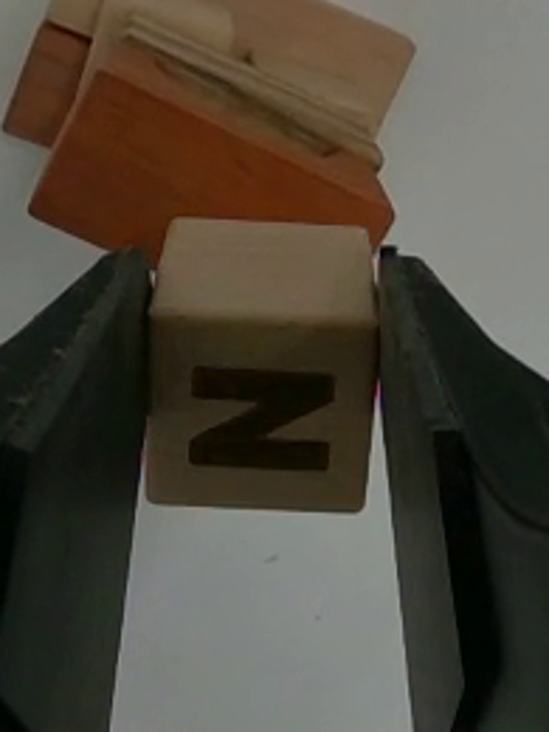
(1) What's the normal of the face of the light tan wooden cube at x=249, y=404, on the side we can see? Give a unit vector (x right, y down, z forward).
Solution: x=-0.05, y=0.54, z=-0.84
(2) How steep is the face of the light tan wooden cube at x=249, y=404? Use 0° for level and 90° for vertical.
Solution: 9°
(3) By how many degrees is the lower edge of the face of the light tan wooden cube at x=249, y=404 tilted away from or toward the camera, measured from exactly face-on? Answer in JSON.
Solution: {"direction": "away", "degrees": 35}
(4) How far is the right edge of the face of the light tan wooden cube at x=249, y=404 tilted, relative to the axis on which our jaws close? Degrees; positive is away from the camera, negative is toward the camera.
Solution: -2
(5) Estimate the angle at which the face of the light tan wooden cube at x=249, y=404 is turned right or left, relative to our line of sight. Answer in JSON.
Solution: {"direction": "left", "degrees": 5}
